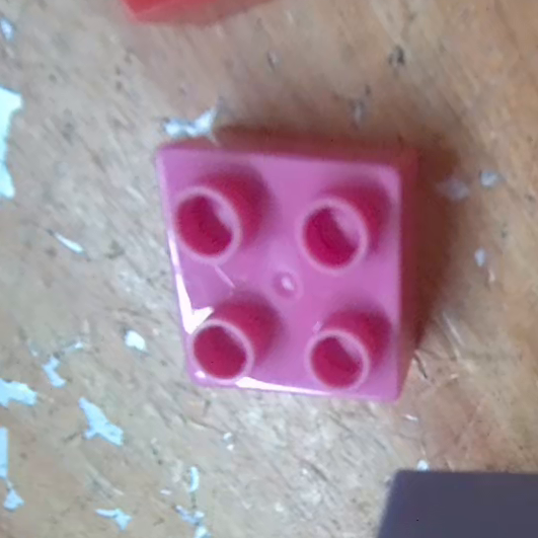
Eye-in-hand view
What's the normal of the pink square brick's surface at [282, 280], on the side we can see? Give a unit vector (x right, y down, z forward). x=-0.32, y=0.26, z=-0.91
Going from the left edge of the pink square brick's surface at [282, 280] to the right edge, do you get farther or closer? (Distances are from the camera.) Closer
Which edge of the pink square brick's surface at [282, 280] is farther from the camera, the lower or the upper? Lower
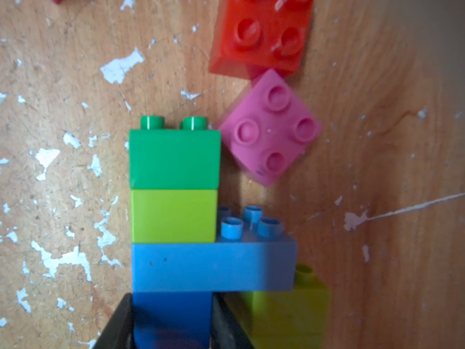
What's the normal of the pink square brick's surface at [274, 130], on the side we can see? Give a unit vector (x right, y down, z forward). x=0.31, y=0.14, z=-0.94
